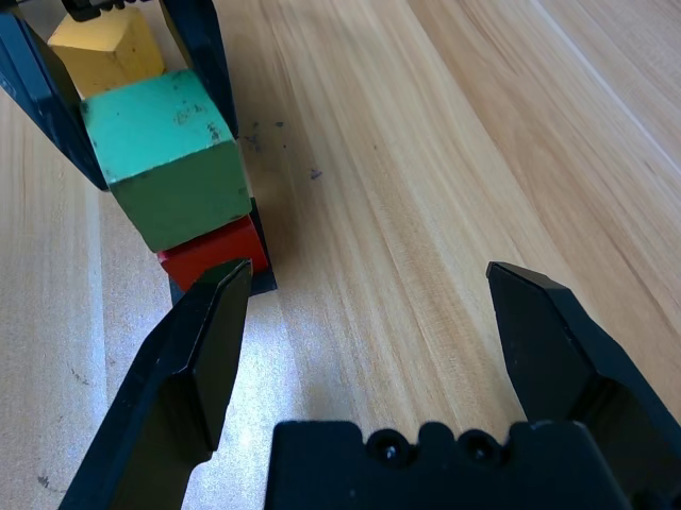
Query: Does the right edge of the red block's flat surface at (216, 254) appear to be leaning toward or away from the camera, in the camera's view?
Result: Away.
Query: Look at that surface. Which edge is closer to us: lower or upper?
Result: Upper.
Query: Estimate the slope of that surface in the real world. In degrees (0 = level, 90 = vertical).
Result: 90°.
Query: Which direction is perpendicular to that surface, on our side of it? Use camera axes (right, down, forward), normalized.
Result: [0.47, 0.78, -0.42]
